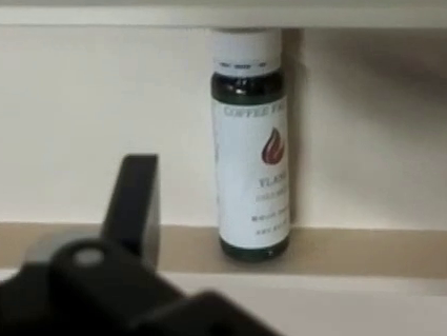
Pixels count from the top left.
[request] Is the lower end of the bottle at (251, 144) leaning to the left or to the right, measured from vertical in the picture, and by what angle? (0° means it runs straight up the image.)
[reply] 3° right.
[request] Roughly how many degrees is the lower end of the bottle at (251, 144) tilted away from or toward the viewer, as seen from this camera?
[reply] 24° away.
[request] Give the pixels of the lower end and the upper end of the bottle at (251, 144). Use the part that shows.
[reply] (256, 261) and (246, 30)
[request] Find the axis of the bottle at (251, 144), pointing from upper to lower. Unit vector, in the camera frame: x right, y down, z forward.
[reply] (0.05, 0.90, 0.43)
